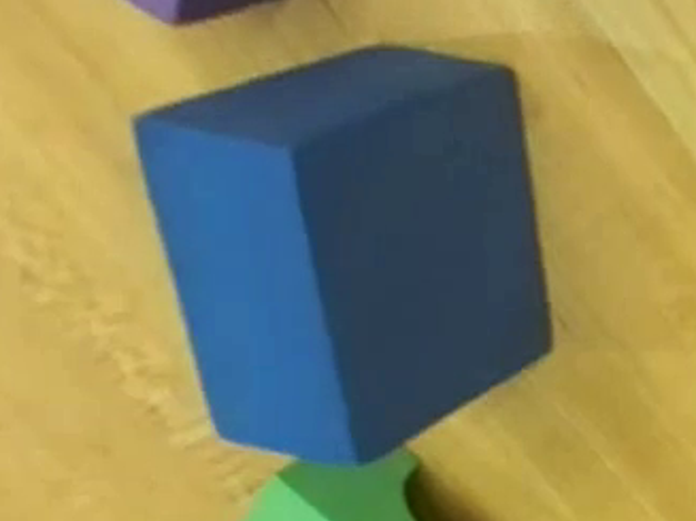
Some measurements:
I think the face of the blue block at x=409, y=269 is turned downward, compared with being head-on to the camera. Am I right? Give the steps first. Normal (right, down, forward): [0.78, 0.12, -0.61]
Result: Yep
